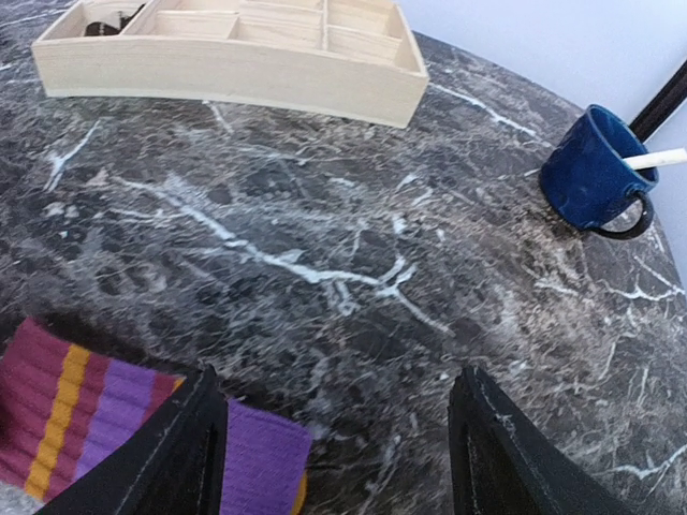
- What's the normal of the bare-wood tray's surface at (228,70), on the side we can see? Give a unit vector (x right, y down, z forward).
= (0.03, 0.87, -0.50)
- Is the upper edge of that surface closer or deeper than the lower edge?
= Closer
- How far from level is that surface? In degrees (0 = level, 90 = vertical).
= 89°
